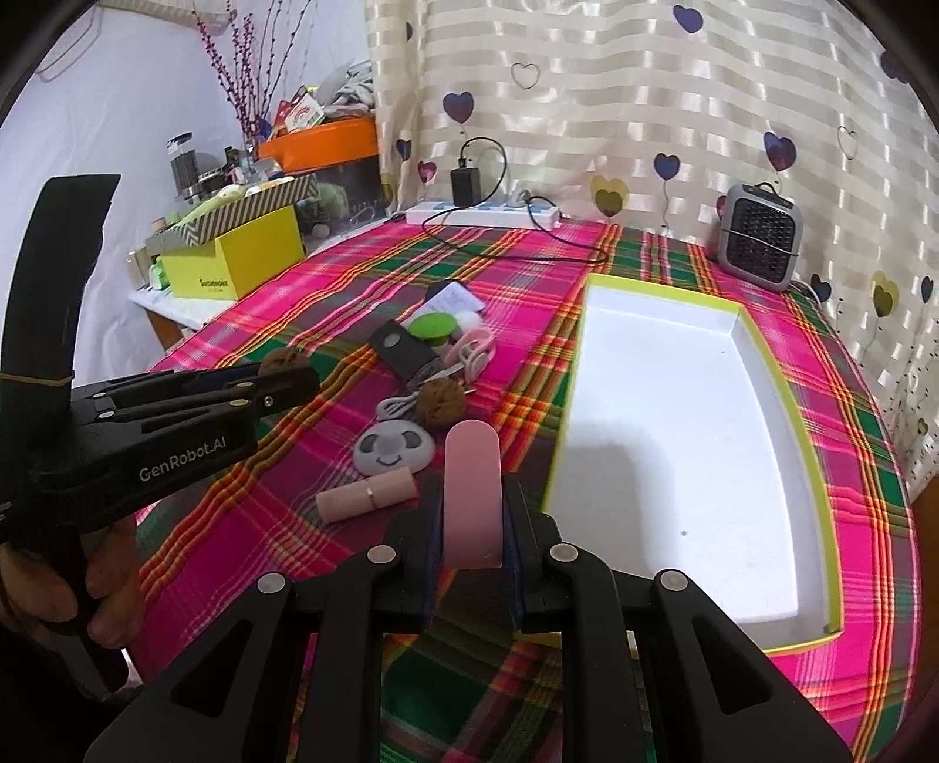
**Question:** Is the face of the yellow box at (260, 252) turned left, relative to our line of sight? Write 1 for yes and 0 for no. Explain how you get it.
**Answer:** Normal (right, down, forward): [0.91, 0.23, -0.35]
Result: 0

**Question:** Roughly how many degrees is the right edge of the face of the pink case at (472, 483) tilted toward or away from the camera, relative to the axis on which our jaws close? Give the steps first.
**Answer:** Normal (right, down, forward): [-0.08, -0.63, -0.77]
Line between the fingertips: [1.00, 0.00, 0.01]
Result: 5 degrees toward.

